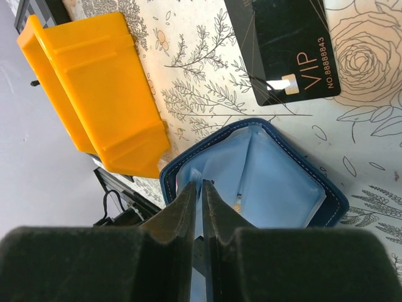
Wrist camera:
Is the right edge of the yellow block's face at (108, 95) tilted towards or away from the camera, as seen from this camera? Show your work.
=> Normal (right, down, forward): x=0.72, y=0.11, z=-0.68
Result: away from the camera
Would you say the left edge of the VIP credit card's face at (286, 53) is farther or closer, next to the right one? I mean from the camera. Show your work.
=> Normal (right, down, forward): x=-0.73, y=0.47, z=-0.50
Result: farther
